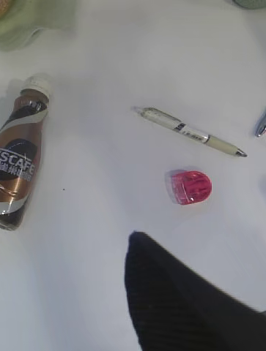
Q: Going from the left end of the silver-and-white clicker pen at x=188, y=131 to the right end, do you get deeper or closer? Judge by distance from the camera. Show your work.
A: Ends: right x=246, y=156; left x=136, y=108
Axis, left to right (right, down, forward): x=0.87, y=0.40, z=0.30
Result: deeper
